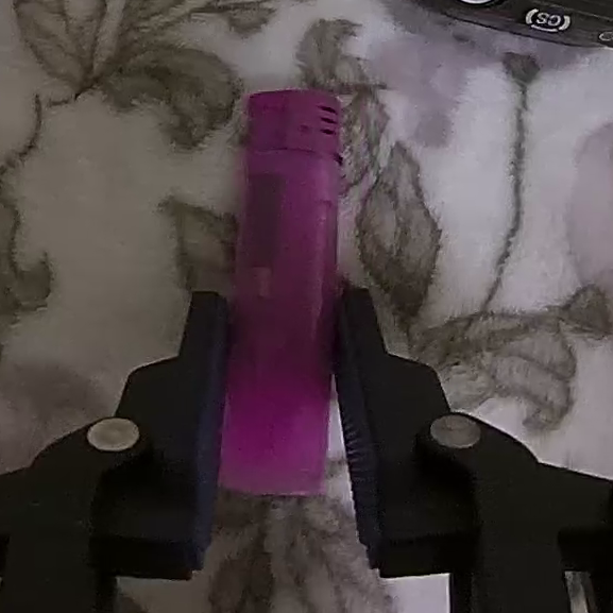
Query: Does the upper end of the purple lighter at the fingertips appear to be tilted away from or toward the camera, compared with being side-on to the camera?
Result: Away.
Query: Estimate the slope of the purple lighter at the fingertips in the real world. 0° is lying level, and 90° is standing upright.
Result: 2°.
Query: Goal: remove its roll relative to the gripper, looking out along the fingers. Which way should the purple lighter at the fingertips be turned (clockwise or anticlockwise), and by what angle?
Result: Turn it 5° anticlockwise.
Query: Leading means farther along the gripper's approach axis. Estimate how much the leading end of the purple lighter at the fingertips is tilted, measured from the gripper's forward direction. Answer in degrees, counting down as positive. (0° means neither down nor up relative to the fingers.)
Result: -52
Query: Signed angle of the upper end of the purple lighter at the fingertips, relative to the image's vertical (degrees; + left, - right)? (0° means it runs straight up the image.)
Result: -4
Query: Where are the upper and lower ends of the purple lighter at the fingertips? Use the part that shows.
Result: (295, 89) and (268, 494)
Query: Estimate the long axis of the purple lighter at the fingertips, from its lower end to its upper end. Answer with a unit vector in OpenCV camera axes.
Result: [0.05, -0.99, 0.15]
